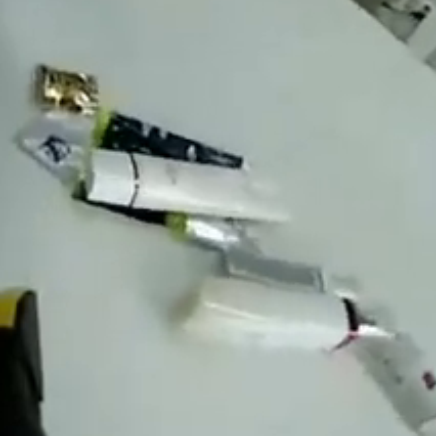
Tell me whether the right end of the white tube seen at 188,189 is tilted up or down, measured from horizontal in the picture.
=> down
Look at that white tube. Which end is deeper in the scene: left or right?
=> right
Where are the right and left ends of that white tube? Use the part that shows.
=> 289,202 and 88,173
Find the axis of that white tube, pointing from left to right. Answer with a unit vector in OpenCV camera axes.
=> [0.82, 0.07, 0.56]
